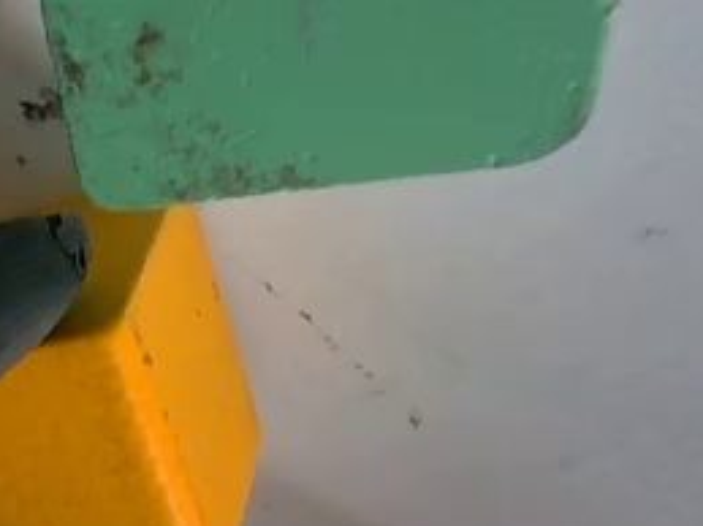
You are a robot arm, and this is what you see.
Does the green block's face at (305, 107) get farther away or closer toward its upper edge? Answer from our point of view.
closer

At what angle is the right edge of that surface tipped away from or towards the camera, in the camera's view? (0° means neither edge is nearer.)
towards the camera by 5 deg

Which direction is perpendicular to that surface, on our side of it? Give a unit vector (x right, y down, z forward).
(-0.06, 0.59, -0.81)

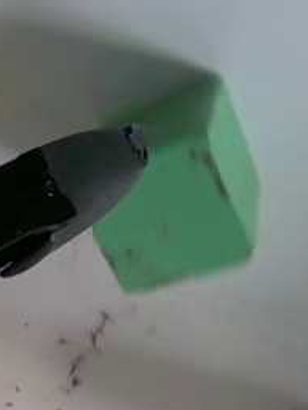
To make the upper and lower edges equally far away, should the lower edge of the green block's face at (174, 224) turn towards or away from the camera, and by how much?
turn it towards the camera by 29 deg

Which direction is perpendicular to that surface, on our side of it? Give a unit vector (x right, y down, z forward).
(-0.17, 0.46, -0.87)

